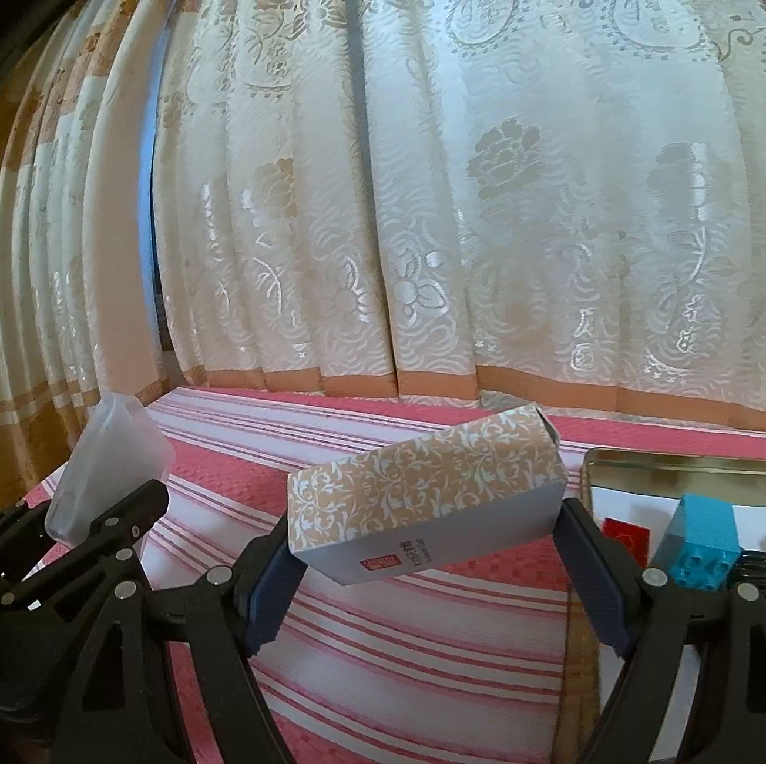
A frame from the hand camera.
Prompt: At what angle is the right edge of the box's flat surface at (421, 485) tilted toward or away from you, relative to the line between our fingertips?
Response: 10 degrees toward me

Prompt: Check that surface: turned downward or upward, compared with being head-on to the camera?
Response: Upward

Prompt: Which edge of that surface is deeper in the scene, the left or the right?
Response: The left edge

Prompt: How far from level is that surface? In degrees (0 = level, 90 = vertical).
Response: 28 degrees

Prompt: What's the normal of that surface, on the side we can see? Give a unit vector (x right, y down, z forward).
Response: (-0.27, -0.64, -0.72)

